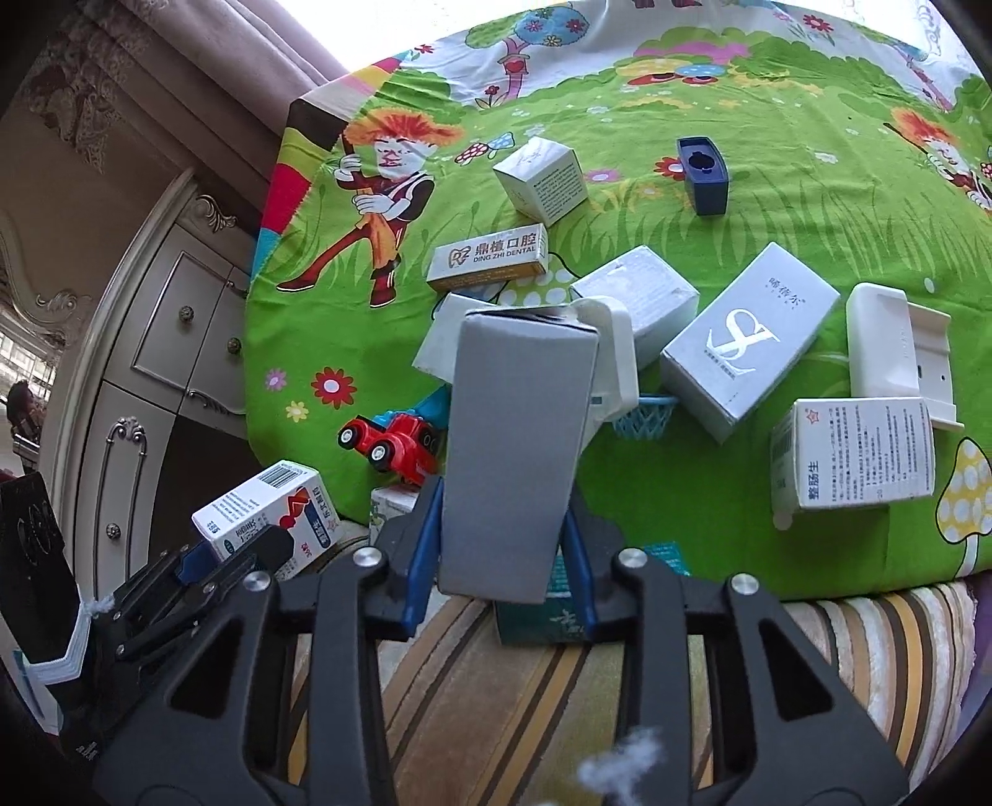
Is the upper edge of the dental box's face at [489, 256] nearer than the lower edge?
nope
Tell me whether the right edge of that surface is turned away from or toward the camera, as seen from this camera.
toward the camera
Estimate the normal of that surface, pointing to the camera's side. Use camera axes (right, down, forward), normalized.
[-0.42, -0.30, -0.85]
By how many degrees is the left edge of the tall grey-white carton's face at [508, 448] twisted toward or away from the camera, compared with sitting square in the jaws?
5° away from the camera
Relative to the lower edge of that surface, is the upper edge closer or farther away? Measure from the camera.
closer
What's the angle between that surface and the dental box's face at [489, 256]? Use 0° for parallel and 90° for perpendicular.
33°
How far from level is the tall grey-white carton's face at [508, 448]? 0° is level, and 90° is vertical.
34°
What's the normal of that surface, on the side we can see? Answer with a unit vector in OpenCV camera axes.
[-0.10, 0.14, -0.99]
